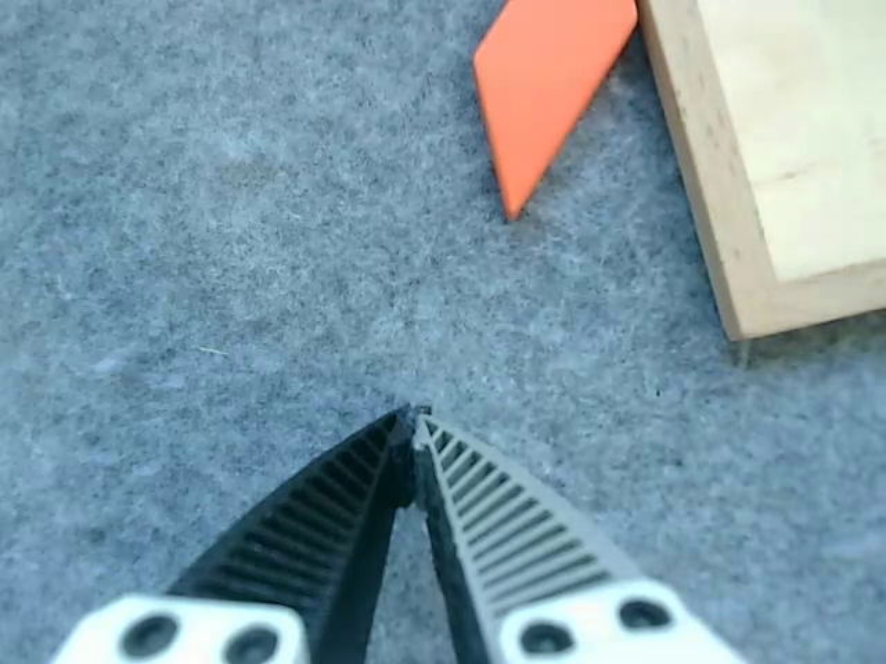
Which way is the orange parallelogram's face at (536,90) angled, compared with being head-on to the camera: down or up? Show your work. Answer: Normal (right, down, forward): x=-0.09, y=-0.08, z=-0.99
Result: up
